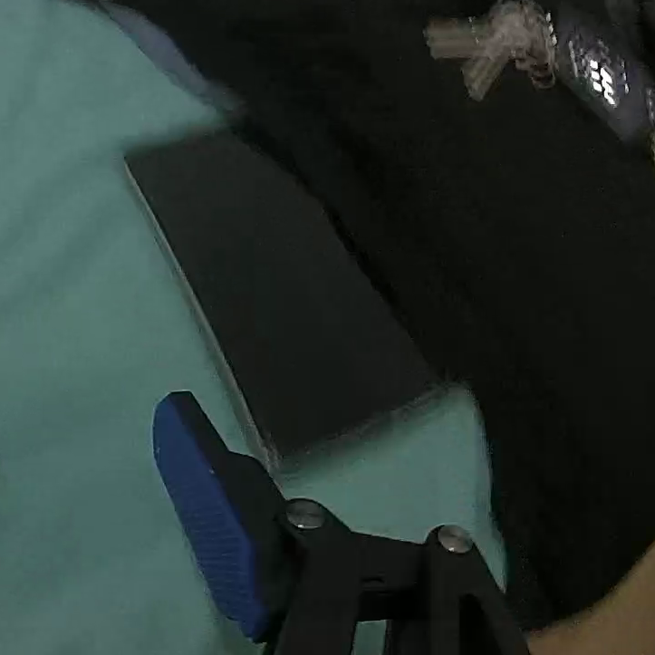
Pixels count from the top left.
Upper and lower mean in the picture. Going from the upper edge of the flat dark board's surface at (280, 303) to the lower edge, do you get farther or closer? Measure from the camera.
closer
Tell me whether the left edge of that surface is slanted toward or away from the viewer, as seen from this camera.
toward
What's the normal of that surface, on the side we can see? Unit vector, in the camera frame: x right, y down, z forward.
[0.22, -0.53, -0.82]
